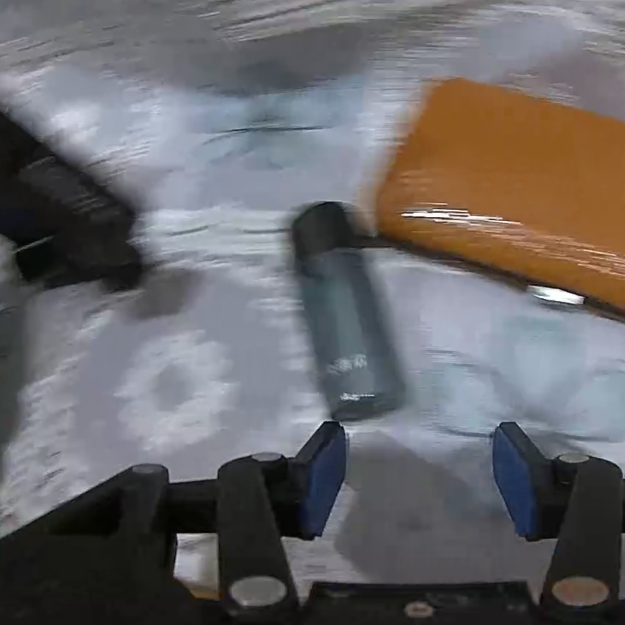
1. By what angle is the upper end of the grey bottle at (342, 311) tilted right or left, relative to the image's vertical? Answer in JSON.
{"direction": "left", "degrees": 14}
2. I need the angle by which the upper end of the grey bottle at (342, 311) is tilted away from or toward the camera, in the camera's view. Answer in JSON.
{"direction": "away", "degrees": 25}
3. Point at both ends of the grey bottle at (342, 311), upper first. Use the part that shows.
(316, 203) and (370, 418)
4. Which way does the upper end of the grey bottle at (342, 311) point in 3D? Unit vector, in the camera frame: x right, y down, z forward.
x=-0.20, y=-0.89, z=0.41
